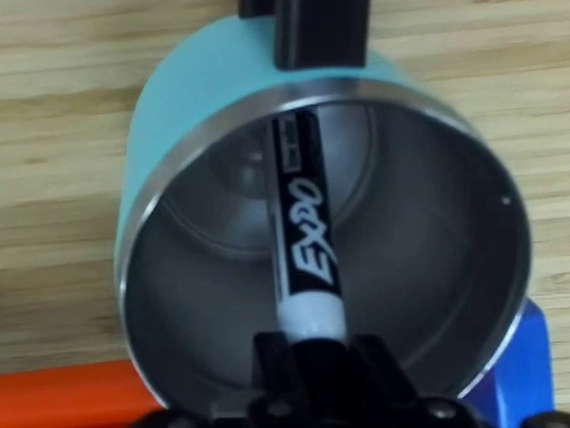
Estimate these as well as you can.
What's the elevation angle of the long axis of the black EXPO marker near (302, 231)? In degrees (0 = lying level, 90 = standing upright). 55°.
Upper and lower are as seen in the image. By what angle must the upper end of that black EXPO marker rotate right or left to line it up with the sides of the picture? Turn it right by 5°.
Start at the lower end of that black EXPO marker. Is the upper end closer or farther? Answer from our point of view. Farther.
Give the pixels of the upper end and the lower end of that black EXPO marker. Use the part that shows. (292, 111) and (311, 347)
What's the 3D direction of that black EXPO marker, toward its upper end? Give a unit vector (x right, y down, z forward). [-0.06, -0.81, 0.58]
